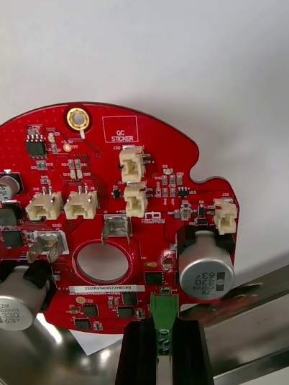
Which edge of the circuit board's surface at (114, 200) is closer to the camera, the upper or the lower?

The upper edge.

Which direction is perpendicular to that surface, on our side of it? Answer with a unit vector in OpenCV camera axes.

(-0.03, 0.43, -0.90)

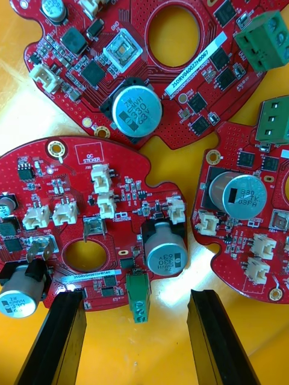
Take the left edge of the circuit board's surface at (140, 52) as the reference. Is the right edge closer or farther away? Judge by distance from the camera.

Farther away.

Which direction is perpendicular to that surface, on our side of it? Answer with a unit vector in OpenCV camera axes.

(0.16, 0.41, -0.90)

